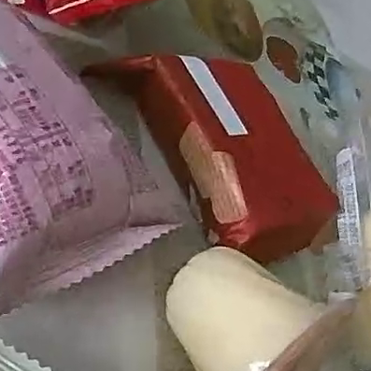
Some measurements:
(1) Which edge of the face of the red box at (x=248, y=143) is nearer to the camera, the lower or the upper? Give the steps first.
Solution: Normal (right, down, forward): [0.42, -0.53, -0.74]
Result: The lower edge
